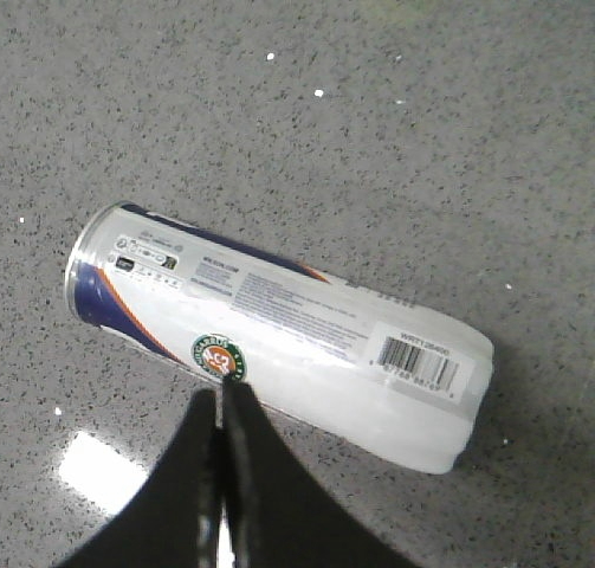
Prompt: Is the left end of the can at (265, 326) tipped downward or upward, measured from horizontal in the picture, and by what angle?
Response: 24 deg up

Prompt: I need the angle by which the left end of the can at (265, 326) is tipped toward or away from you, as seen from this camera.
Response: 16 deg away

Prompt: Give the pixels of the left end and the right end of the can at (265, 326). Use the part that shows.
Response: (76, 241) and (475, 420)

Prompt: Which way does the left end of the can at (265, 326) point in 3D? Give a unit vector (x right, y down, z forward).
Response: [-0.90, -0.37, 0.22]

